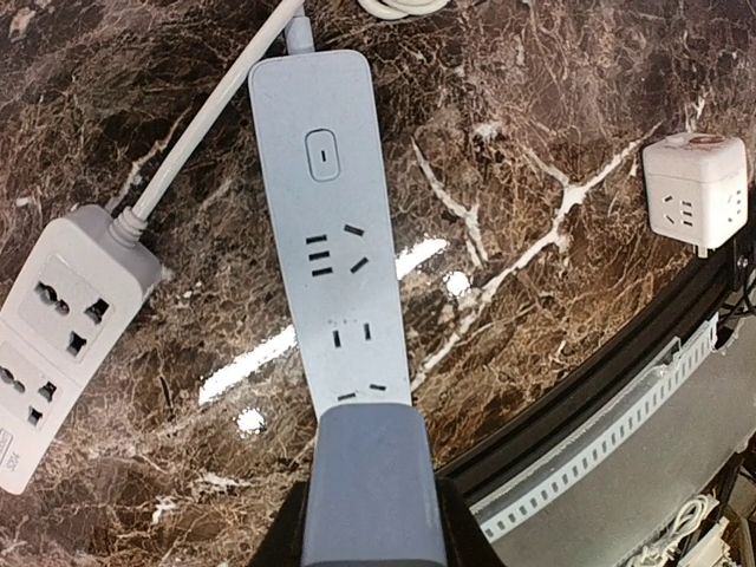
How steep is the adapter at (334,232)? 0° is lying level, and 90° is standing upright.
1 deg.
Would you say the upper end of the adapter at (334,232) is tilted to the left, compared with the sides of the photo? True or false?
True.
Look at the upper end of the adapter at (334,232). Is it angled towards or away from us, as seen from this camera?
Towards.
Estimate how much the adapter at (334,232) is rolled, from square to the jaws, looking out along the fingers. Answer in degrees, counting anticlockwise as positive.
6
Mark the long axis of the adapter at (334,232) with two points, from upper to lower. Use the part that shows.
(308,53) and (363,412)
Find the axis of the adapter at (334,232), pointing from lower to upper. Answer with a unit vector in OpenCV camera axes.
[-0.12, -0.93, -0.35]
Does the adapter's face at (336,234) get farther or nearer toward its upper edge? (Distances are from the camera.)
Nearer.
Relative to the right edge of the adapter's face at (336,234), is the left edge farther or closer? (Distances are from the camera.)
Closer.
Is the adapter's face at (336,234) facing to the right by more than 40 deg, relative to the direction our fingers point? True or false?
False.
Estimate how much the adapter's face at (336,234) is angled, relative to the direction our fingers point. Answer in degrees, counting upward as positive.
5
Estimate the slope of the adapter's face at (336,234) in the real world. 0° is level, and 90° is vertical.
0 deg.
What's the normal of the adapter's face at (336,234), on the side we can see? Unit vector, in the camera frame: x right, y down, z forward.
[0.28, 0.30, -0.91]
